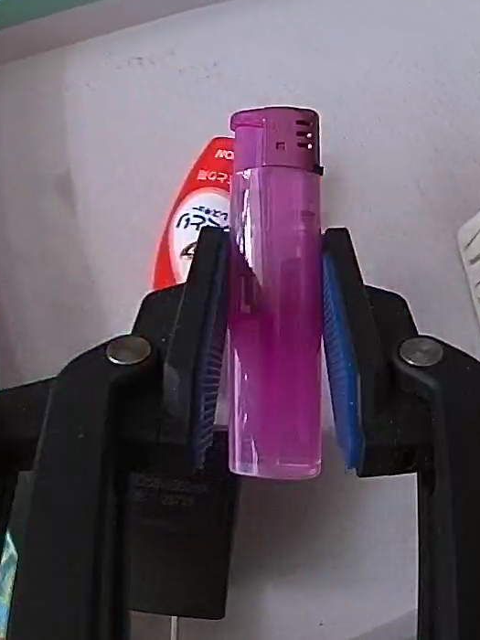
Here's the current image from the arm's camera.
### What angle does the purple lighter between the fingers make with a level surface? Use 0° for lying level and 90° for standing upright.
10 deg

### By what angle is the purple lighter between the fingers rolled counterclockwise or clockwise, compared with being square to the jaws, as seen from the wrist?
CW by 1 deg

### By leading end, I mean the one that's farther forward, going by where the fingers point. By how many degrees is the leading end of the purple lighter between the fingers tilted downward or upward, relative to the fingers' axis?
Up by 53 deg

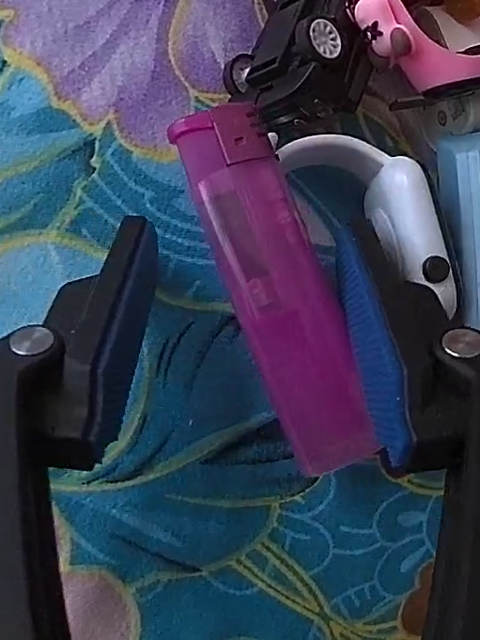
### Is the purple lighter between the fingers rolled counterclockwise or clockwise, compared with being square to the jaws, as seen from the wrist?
CCW

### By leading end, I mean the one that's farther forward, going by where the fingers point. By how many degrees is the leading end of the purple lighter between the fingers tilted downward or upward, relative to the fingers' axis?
Up by 49 deg

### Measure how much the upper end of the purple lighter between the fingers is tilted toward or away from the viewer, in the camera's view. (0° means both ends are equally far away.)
Away by 4 deg

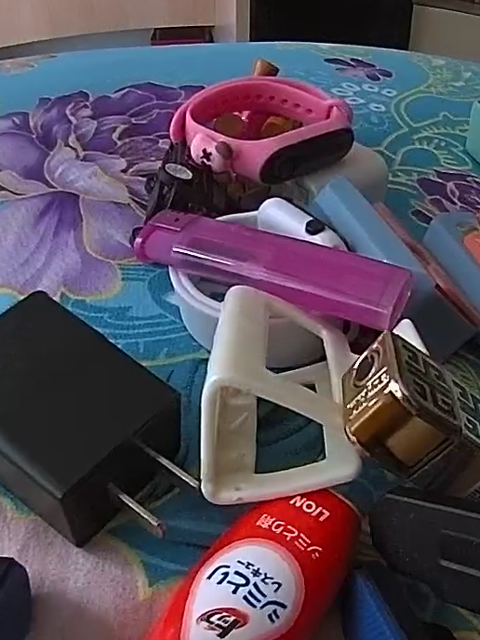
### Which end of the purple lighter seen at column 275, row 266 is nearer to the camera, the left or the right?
Right

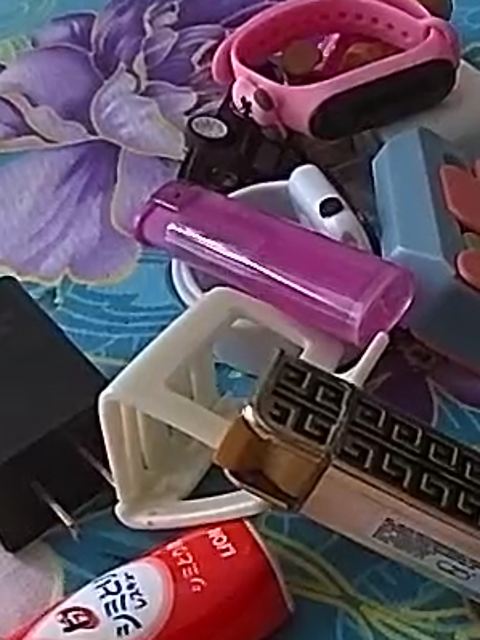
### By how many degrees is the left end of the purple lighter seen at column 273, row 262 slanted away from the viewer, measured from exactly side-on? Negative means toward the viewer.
43

